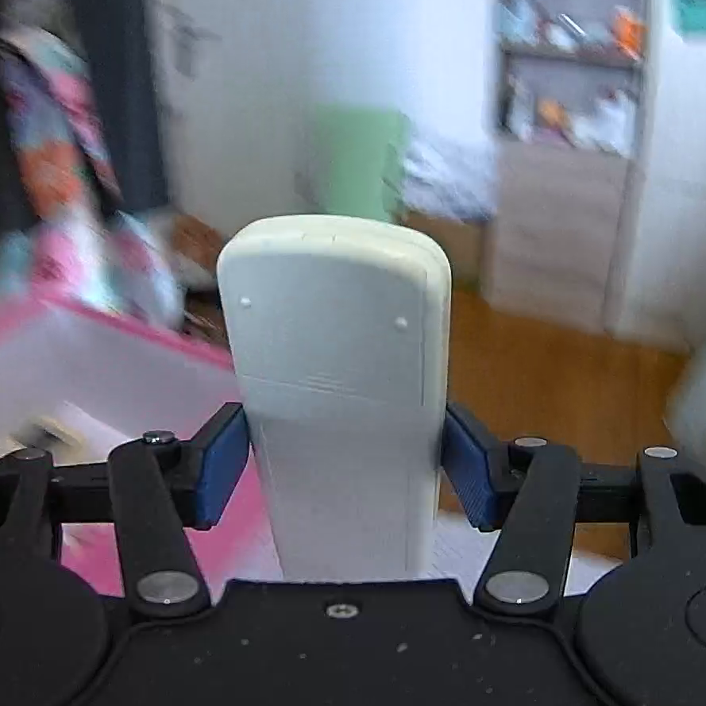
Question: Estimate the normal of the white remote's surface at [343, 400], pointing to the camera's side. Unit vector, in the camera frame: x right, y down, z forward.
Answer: x=-0.22, y=0.52, z=-0.82

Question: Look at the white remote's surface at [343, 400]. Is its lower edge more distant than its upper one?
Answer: Yes

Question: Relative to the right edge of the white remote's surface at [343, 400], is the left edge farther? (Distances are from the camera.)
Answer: Yes

